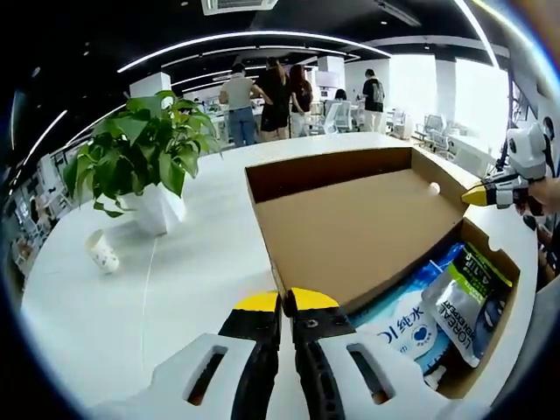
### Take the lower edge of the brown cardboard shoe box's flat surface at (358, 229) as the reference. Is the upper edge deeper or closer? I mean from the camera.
Deeper.

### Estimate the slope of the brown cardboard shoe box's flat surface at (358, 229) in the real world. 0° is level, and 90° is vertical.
13°.

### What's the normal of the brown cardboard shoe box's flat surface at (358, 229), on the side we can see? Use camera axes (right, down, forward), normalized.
[-0.04, -0.67, -0.74]

